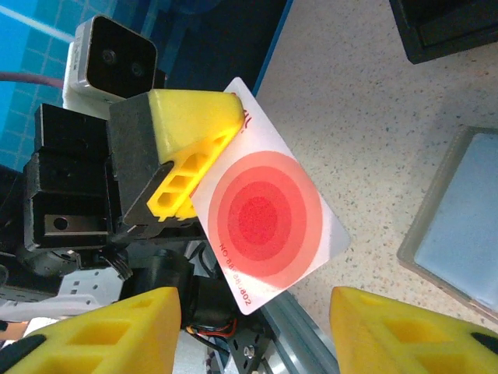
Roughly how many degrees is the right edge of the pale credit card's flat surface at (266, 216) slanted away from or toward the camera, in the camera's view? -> toward the camera by 37 degrees
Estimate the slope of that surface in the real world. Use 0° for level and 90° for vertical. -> 28 degrees
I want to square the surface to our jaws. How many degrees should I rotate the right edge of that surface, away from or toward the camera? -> turn it away from the camera by 39 degrees
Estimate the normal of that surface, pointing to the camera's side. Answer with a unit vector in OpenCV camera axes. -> x=-0.64, y=-0.09, z=-0.76
